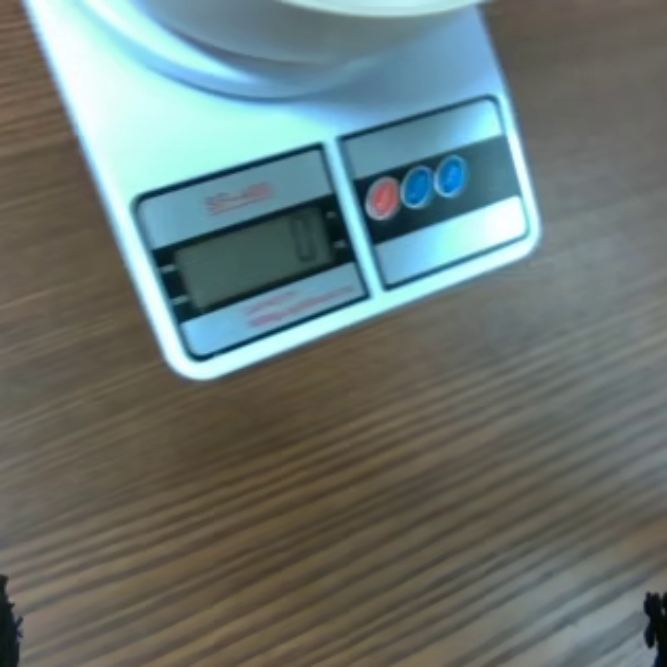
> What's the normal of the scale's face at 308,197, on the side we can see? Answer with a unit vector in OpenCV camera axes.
x=0.34, y=0.02, z=-0.94
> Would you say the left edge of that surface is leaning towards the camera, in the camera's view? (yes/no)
Yes.
